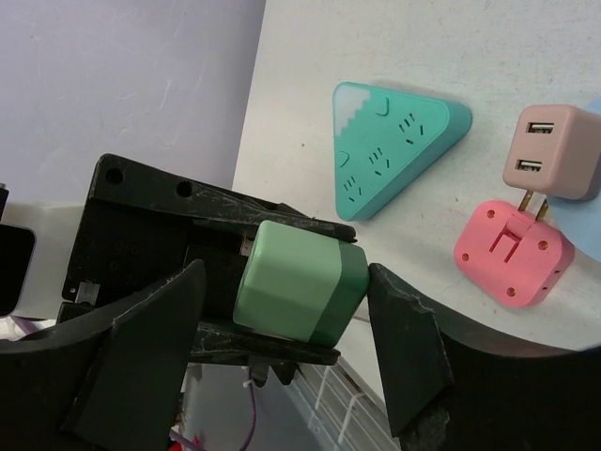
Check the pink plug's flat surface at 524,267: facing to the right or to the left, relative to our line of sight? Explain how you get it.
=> Normal (right, down, forward): (-0.86, -0.08, -0.51)
Result: Left.
